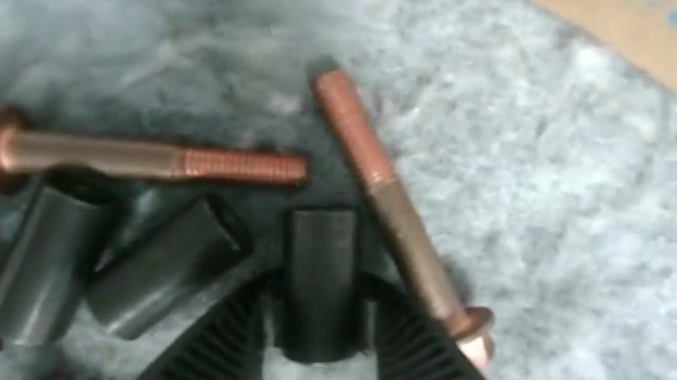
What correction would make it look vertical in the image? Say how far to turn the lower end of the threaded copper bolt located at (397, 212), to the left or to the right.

turn it to the left by 28 degrees

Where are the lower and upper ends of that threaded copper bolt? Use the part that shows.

(479, 368) and (320, 66)

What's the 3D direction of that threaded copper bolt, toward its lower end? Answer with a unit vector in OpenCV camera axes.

(0.47, 0.88, 0.06)

